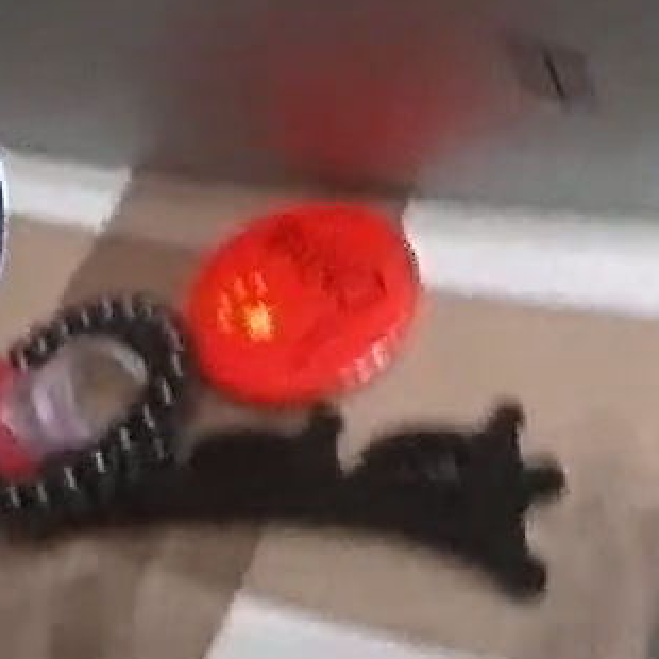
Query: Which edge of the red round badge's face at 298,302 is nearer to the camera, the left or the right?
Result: Right
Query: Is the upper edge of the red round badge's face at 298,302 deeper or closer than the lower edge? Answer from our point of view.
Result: Deeper
